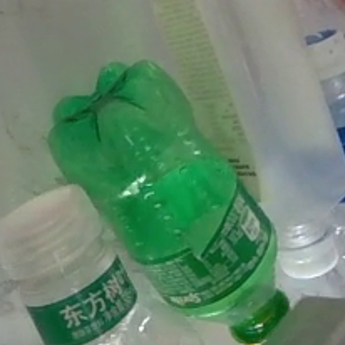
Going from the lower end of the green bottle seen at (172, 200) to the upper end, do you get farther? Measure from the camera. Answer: no
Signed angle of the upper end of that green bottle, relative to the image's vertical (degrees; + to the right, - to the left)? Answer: -34
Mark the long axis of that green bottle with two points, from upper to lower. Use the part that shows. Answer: (89, 77) and (264, 337)
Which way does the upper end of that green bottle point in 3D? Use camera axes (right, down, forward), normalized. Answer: (-0.53, -0.79, -0.32)
